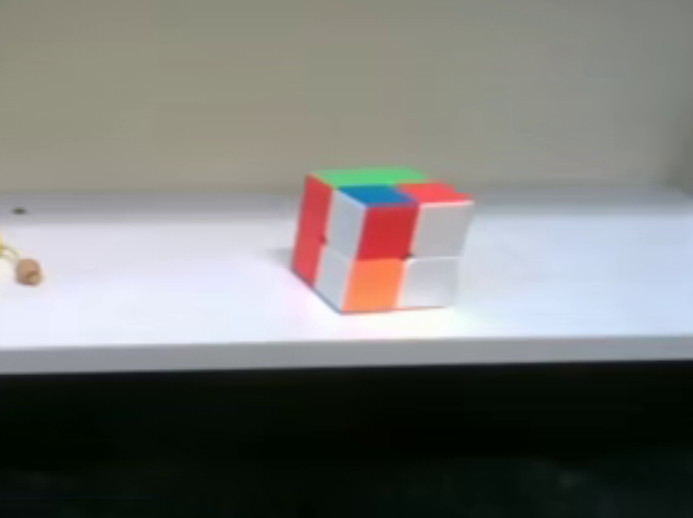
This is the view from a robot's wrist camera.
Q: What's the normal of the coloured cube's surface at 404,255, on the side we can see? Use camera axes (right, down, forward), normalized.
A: x=0.49, y=0.44, z=-0.75
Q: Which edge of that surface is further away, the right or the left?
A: the right edge
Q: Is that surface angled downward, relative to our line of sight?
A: yes
